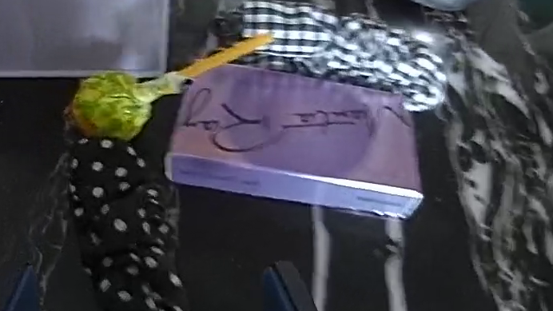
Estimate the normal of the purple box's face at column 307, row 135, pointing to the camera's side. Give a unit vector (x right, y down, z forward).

x=0.17, y=-0.60, z=-0.78

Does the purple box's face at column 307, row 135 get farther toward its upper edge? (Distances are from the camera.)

yep

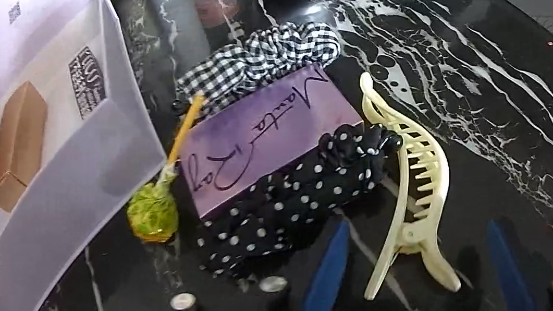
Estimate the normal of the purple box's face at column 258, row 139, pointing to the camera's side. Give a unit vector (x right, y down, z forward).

x=-0.26, y=-0.48, z=-0.84

